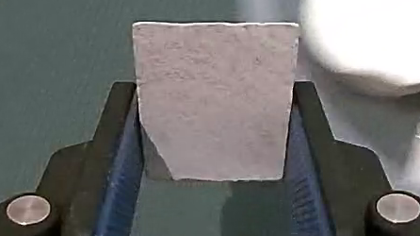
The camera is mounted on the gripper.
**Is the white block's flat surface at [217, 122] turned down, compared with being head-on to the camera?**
Yep.

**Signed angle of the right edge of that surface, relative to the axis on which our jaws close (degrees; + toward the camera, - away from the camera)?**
-2

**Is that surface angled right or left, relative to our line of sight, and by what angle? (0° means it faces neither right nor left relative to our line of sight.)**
Right by 2°.

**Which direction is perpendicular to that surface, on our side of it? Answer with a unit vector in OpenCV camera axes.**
(0.02, 0.48, -0.88)

